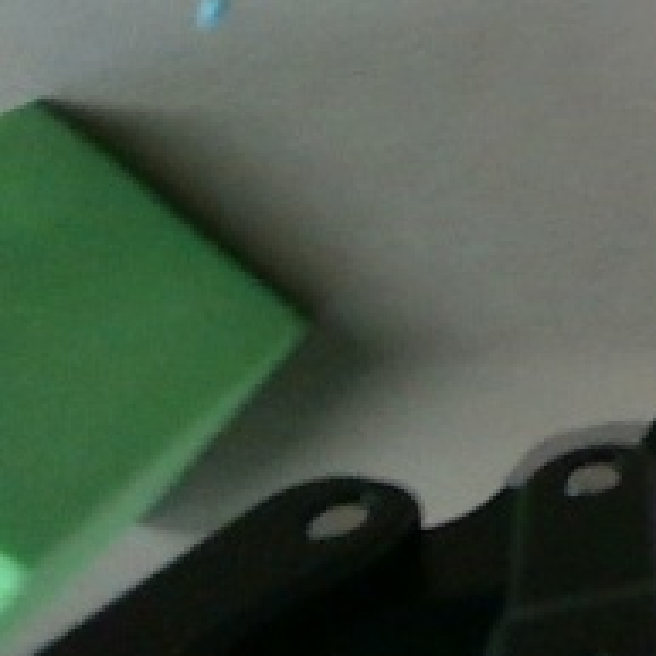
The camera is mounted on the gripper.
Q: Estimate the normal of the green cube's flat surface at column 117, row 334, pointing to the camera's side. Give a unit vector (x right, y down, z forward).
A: [0.47, -0.53, -0.70]
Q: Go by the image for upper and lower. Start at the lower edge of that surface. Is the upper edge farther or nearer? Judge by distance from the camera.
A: Farther
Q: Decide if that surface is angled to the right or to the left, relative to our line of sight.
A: To the right
